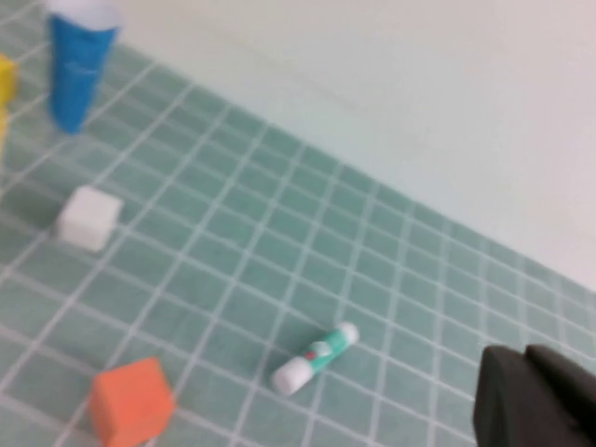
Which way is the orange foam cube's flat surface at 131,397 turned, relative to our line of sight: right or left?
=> Right
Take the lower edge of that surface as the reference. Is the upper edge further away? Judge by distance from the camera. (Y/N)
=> Y
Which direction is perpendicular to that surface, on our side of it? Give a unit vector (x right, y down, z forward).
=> [0.41, -0.65, -0.64]
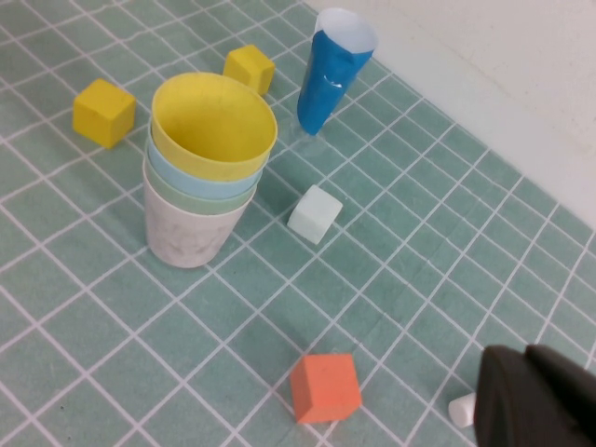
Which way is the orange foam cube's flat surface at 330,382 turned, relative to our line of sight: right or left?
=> Right
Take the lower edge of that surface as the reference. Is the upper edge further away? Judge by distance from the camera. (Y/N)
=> Y
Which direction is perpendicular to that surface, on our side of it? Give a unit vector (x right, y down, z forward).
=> [0.33, -0.53, -0.78]
